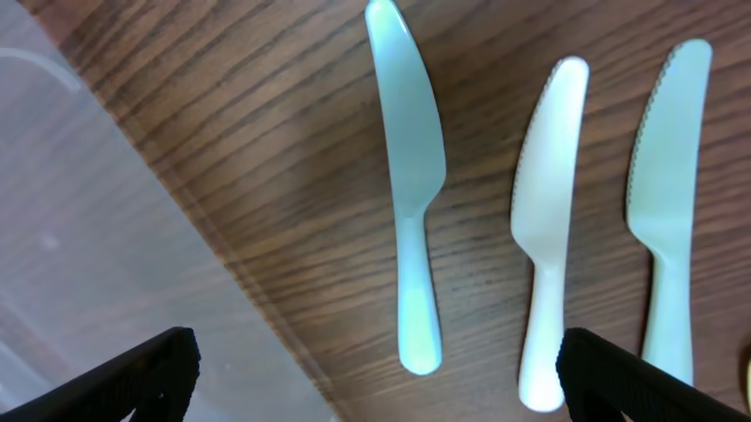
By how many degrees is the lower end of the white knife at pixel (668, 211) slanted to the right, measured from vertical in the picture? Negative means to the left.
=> 1
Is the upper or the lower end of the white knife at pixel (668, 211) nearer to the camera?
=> Upper.
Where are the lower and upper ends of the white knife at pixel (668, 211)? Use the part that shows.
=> (670, 379) and (667, 45)
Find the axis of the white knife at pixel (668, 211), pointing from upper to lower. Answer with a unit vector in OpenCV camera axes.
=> (0.29, 0.88, 0.37)
